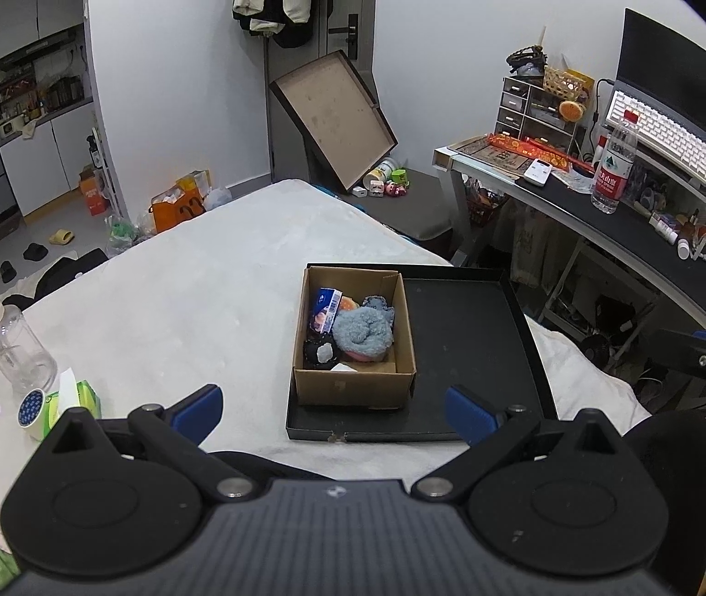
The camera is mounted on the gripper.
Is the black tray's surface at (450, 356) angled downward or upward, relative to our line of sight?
up
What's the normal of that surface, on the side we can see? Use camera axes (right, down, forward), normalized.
(0.06, -0.71, -0.70)
